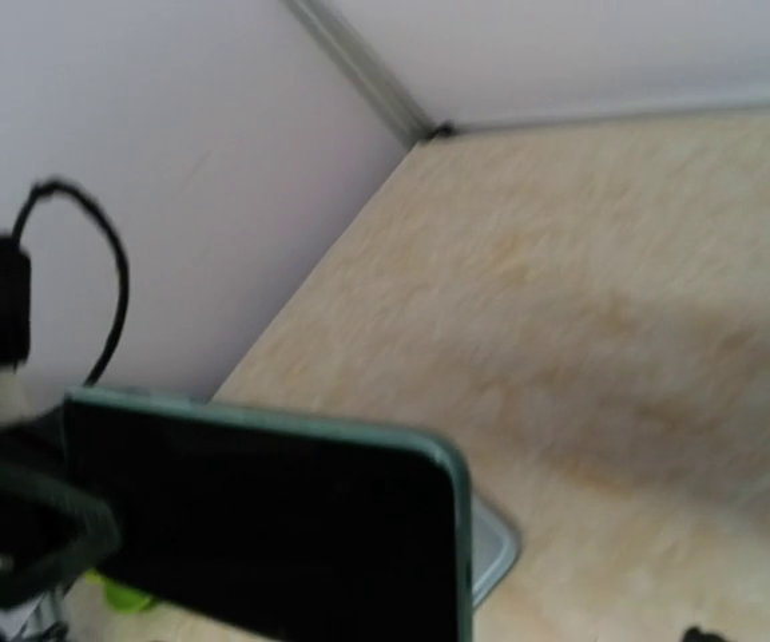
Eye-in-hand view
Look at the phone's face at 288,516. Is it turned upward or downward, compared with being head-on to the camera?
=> Down.
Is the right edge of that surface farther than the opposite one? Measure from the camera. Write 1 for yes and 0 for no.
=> 0
